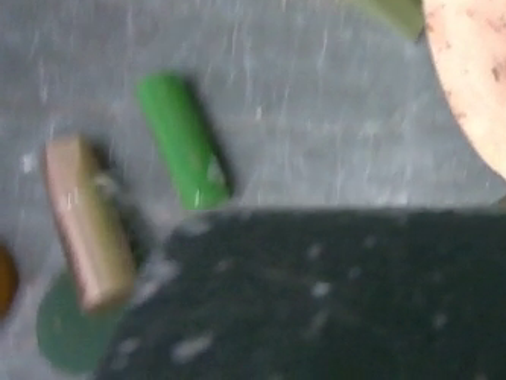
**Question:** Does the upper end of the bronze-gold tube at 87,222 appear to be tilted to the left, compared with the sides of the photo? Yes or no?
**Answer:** Yes

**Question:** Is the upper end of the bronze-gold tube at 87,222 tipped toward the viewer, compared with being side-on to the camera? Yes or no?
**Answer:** No

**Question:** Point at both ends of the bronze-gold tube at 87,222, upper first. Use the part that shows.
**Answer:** 58,139 and 117,305

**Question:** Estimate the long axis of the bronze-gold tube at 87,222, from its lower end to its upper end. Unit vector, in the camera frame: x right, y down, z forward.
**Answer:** (-0.38, -0.84, 0.38)

